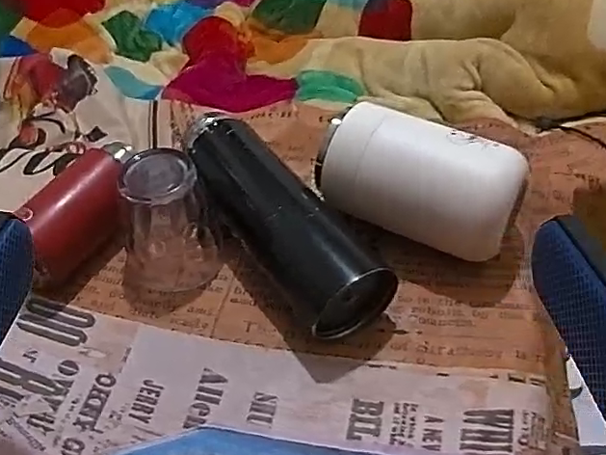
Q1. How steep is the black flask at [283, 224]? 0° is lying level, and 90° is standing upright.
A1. 1°

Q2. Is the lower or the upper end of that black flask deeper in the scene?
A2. upper

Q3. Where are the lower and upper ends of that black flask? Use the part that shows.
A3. [372, 322] and [196, 123]

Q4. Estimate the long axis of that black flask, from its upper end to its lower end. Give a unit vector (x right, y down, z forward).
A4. [0.55, 0.61, -0.57]

